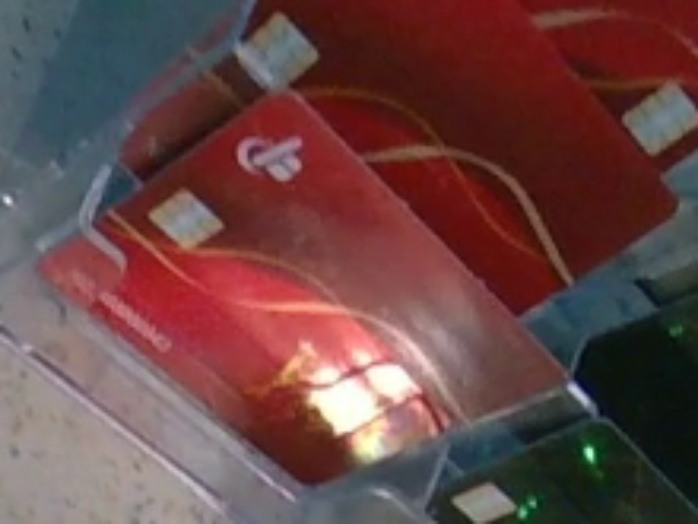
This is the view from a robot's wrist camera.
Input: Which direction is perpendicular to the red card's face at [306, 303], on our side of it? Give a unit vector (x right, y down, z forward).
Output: [0.02, 0.68, -0.74]
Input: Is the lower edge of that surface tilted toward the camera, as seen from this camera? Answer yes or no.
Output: no
